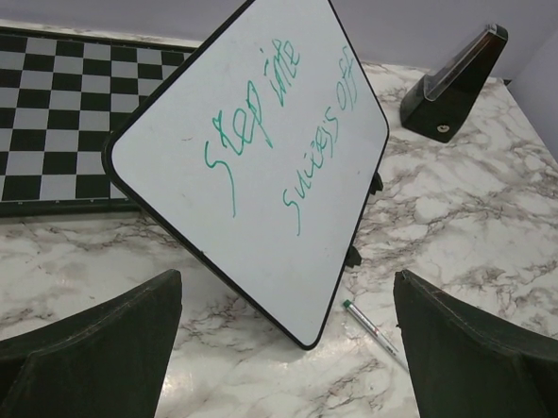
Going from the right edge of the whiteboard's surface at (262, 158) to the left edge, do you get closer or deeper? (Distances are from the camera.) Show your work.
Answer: Normal (right, down, forward): (0.75, -0.12, -0.65)
Result: closer
